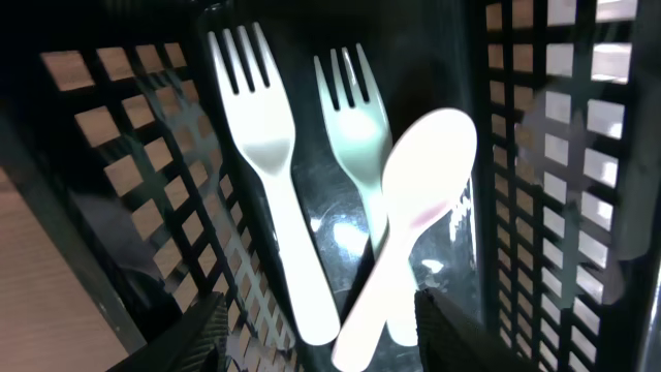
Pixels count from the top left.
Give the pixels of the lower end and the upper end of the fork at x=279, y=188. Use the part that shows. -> x=323, y=344 and x=235, y=26
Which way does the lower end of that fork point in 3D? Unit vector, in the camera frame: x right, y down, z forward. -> (0.19, 0.90, 0.38)
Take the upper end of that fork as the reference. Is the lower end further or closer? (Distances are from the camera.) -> further
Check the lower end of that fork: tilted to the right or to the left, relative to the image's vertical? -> right
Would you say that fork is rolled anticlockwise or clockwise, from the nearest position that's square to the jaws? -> anticlockwise
